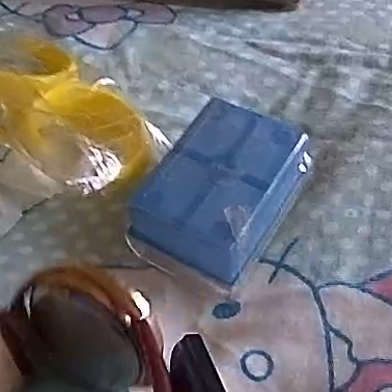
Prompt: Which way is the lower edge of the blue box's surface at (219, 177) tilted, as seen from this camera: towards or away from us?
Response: towards us

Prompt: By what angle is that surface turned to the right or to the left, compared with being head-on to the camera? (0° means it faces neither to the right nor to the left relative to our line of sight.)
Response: to the left by 1°

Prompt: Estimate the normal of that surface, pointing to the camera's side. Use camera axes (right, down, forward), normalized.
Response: (-0.04, -0.60, -0.80)

